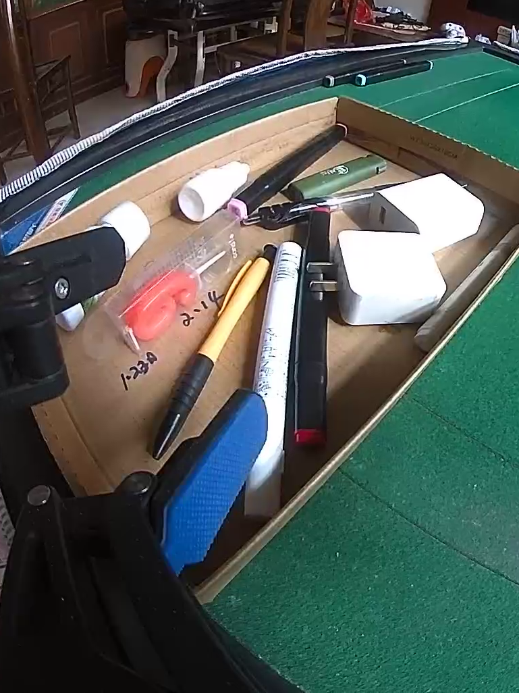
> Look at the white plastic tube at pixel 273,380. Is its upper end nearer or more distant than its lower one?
More distant.
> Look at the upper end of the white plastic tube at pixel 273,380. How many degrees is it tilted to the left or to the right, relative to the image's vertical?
4° right.
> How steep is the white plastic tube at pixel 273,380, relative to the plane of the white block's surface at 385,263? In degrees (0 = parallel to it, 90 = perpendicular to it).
1°.
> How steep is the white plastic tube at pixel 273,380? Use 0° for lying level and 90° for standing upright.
1°.
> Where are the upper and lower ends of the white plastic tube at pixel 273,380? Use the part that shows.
289,241 and 270,519
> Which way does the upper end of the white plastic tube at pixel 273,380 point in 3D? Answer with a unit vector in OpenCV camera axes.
[0.12, -0.84, 0.52]
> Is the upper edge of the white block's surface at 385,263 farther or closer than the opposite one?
Farther.
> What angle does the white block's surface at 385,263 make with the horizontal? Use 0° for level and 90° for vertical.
5°.
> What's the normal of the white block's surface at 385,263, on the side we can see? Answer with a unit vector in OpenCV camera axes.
[-0.04, -0.55, -0.83]
